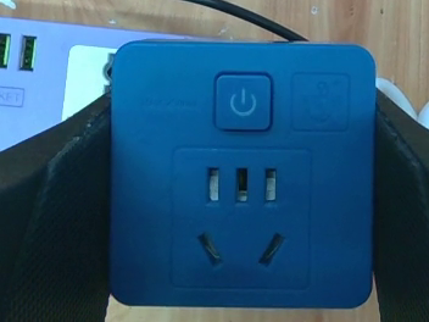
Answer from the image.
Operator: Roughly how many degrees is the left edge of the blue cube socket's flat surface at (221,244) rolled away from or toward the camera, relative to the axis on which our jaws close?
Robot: 0 deg
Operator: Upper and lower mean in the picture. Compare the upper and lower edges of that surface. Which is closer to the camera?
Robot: upper
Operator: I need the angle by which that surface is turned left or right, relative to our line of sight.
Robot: 5 deg left
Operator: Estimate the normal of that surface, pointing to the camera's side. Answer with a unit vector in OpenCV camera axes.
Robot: (-0.09, 0.27, -0.96)
